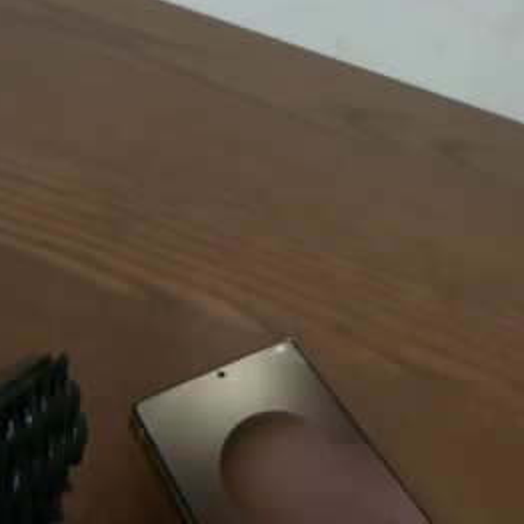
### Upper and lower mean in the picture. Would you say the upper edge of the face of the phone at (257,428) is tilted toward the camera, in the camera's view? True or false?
False.

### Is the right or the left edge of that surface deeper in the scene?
The right edge.

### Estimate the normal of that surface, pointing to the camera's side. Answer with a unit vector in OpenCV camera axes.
x=0.18, y=-0.67, z=-0.72

